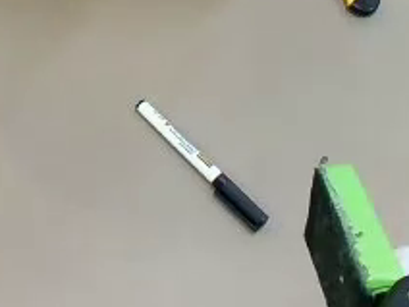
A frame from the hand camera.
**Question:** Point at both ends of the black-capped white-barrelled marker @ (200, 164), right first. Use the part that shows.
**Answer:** (262, 225) and (139, 102)

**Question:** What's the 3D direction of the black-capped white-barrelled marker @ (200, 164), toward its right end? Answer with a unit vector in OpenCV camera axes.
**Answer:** [0.68, 0.68, -0.28]

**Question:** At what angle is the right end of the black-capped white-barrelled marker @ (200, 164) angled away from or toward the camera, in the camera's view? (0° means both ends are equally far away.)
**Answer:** Toward the camera by 16°

